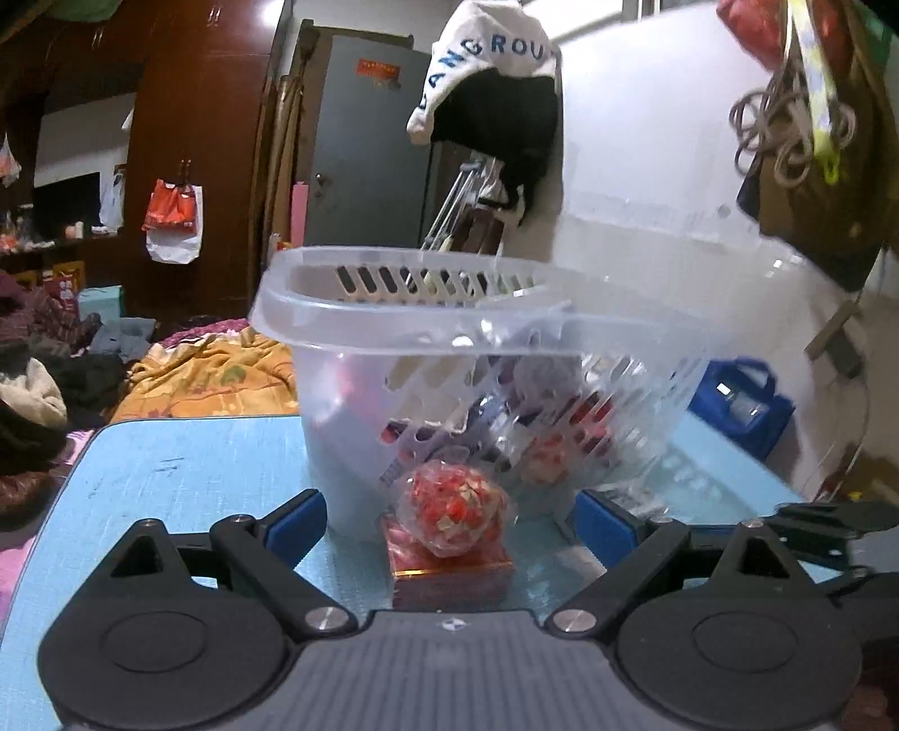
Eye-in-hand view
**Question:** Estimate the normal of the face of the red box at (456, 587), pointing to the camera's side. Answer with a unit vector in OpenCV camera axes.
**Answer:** (0.15, 0.36, -0.92)

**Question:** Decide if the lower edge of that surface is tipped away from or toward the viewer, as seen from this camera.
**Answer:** away

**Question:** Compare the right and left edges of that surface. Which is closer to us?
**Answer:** left

